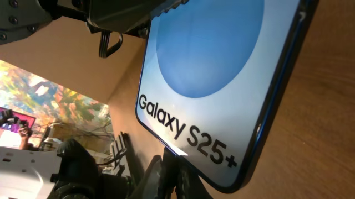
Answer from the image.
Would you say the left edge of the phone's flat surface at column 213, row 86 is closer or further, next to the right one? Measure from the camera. further
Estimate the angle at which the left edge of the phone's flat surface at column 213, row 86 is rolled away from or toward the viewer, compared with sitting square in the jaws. 47 degrees away from the viewer
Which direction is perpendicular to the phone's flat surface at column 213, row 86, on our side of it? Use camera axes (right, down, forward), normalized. (-0.73, -0.04, -0.68)
